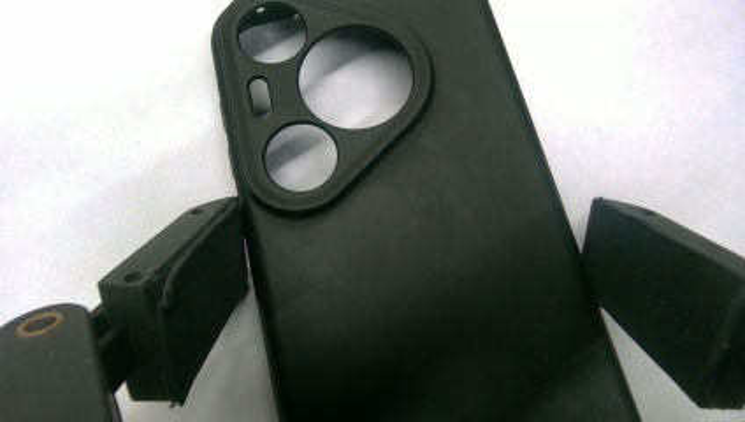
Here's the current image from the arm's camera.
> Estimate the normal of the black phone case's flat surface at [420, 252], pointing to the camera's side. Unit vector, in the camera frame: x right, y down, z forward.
x=-0.01, y=-0.20, z=-0.98
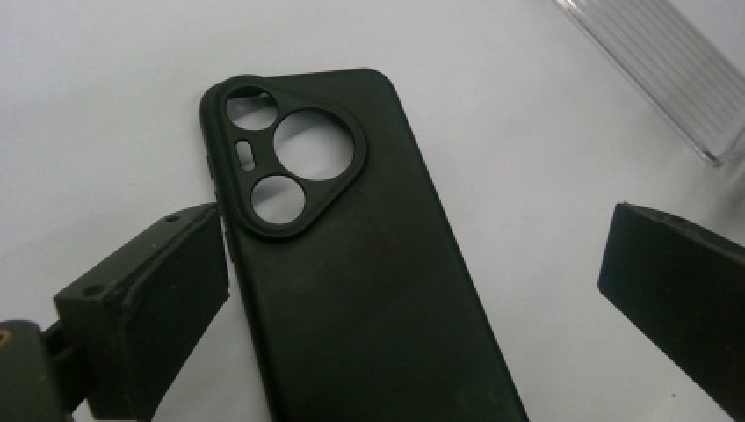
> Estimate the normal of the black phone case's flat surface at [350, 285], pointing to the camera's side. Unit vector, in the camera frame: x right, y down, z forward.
x=0.26, y=-0.33, z=-0.91
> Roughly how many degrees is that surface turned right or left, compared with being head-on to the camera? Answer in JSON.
{"direction": "right", "degrees": 12}
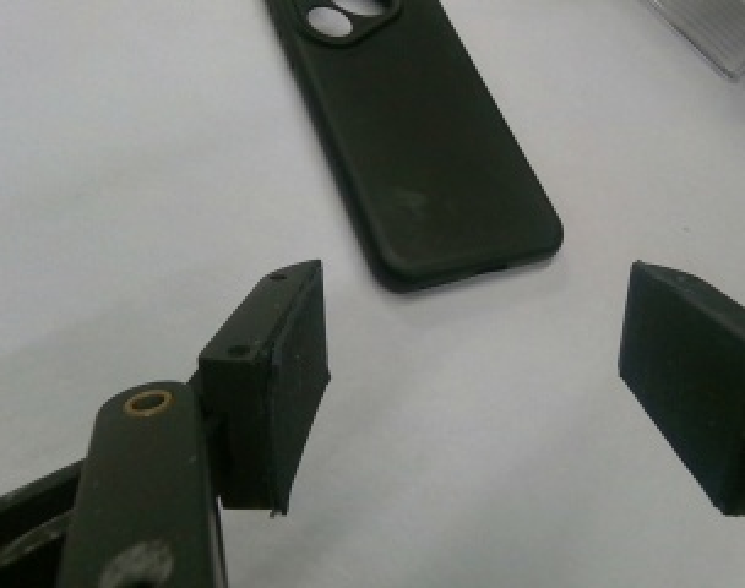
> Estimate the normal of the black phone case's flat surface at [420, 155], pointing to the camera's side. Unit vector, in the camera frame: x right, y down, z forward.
x=0.23, y=-0.43, z=-0.88
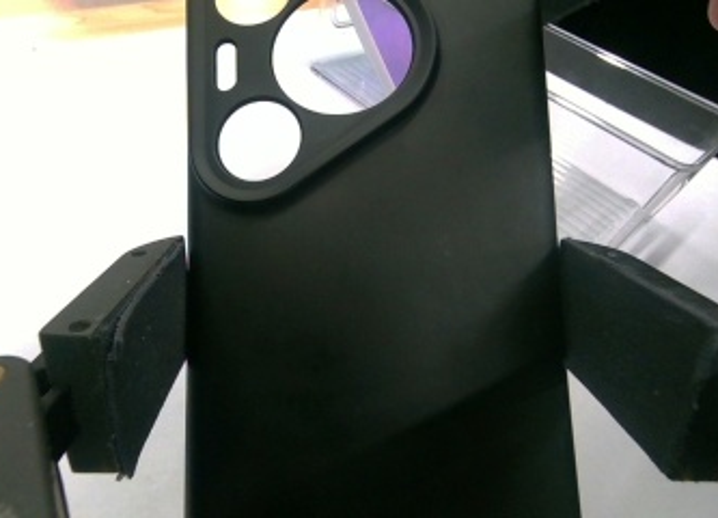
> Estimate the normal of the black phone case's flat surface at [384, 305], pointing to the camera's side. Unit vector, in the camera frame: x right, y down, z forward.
x=0.04, y=-0.08, z=-1.00
